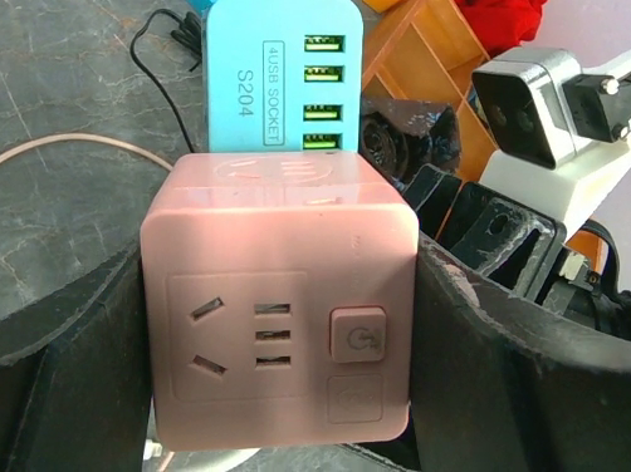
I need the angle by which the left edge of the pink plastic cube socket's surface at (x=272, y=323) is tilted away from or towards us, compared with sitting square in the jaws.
2° towards.

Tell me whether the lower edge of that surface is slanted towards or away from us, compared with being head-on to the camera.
Away.

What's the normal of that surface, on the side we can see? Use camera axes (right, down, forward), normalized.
[0.09, 0.33, -0.94]

